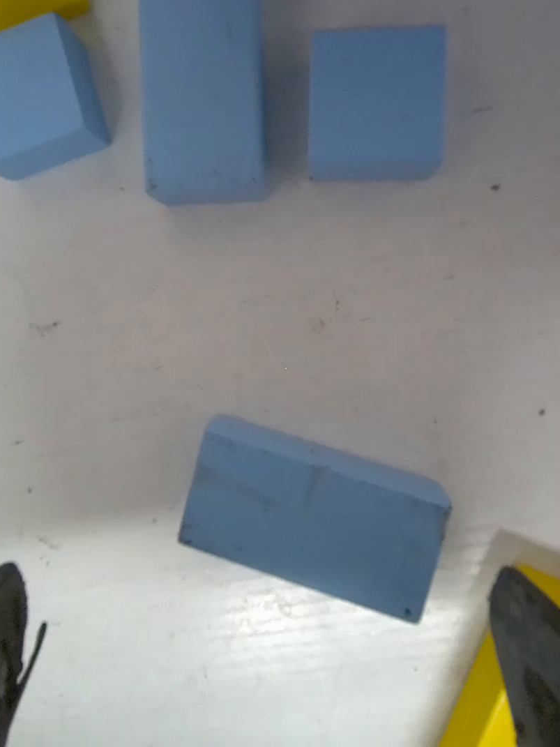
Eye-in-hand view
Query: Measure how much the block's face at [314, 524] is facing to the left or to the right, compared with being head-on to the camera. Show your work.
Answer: Normal (right, down, forward): [-0.08, 0.11, -0.99]
Result: 1 degree left
